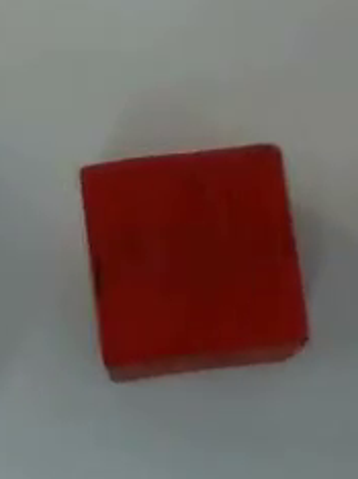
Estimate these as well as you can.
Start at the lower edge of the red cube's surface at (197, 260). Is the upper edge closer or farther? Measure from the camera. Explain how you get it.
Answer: Normal (right, down, forward): x=0.01, y=-0.24, z=-0.97
Result: farther
